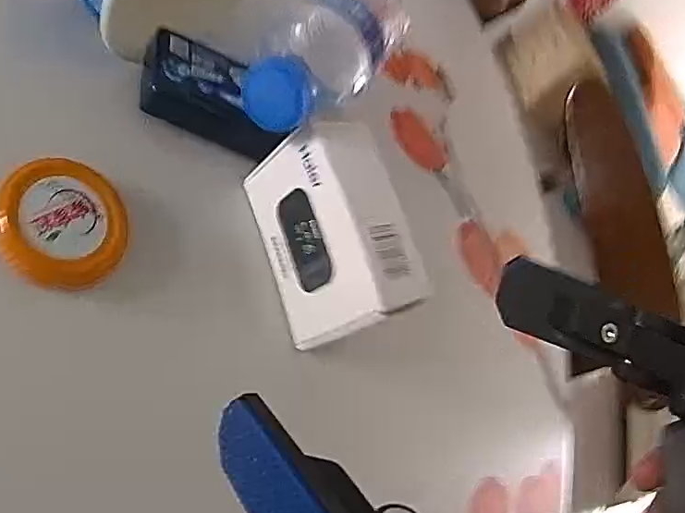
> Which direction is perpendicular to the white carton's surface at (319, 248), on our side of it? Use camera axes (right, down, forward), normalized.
(-0.66, 0.13, -0.74)
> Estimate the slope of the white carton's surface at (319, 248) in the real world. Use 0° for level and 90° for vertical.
90°
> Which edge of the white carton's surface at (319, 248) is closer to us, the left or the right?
Right
